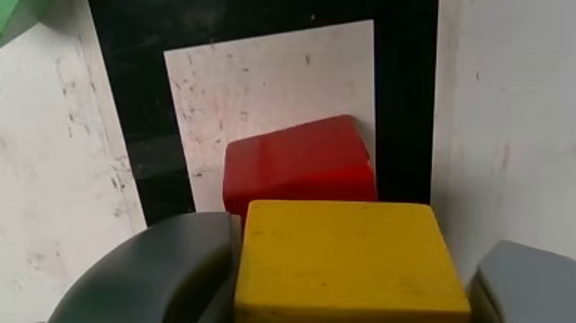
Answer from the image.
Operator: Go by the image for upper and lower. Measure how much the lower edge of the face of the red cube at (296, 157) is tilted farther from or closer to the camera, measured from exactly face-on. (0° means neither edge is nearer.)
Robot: closer by 67°
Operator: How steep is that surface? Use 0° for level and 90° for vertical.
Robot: 89°
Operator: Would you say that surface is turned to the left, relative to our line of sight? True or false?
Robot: true
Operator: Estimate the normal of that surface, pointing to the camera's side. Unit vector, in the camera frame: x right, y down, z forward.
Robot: [-0.19, -0.90, -0.39]
